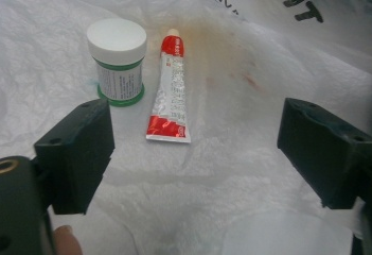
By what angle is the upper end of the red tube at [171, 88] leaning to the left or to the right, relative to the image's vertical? 4 degrees right
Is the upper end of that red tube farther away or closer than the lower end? Farther away
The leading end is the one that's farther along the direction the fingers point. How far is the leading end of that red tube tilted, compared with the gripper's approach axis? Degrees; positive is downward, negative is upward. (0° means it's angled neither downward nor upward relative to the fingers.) -41
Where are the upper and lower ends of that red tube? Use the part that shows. [175, 30] and [167, 141]
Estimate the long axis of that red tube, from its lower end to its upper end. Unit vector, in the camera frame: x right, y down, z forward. (0.02, -0.85, 0.52)
